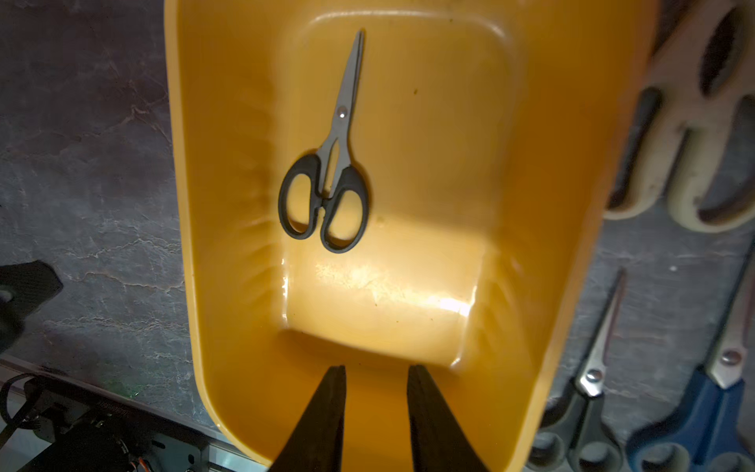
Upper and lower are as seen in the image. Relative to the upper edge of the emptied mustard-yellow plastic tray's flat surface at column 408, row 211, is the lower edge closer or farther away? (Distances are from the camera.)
Farther away.
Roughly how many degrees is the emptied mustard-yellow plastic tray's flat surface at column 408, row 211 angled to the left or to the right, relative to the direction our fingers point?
9 degrees to the left.
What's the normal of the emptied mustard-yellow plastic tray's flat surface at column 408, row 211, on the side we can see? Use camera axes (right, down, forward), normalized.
x=-0.15, y=0.25, z=-0.96
